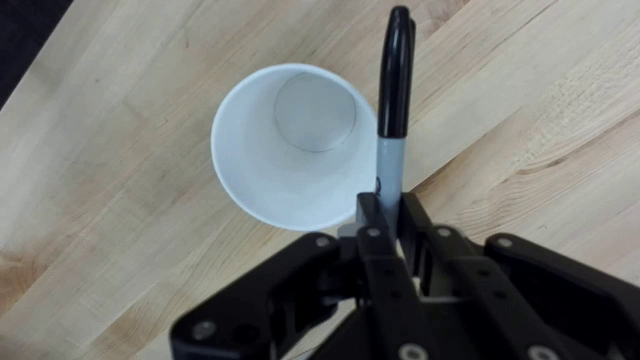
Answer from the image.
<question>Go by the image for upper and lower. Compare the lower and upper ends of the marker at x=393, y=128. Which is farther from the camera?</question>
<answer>lower</answer>
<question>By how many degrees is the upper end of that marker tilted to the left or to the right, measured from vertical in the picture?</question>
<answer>3 deg right</answer>
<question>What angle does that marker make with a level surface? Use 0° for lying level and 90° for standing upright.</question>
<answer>7 deg</answer>
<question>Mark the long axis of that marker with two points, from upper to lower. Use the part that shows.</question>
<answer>x=400, y=6 and x=386, y=238</answer>
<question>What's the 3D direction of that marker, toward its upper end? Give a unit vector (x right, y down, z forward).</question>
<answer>(0.00, -0.96, -0.27)</answer>
